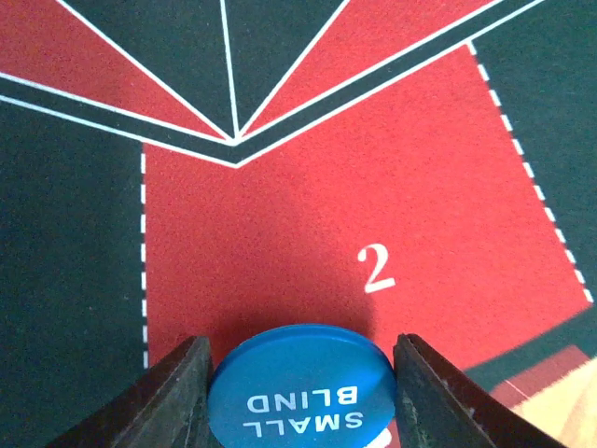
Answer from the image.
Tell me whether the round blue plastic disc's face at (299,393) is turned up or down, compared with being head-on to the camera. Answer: down
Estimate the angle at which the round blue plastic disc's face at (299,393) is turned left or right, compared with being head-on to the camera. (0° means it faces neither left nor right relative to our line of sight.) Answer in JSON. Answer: {"direction": "right", "degrees": 8}
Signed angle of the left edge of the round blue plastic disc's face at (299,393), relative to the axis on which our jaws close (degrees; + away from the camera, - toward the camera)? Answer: -6
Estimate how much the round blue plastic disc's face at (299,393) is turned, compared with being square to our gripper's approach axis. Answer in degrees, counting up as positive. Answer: 4
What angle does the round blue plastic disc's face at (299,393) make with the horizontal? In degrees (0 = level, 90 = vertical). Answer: 10°
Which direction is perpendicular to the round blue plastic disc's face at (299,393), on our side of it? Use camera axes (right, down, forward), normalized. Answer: x=0.09, y=0.35, z=-0.93
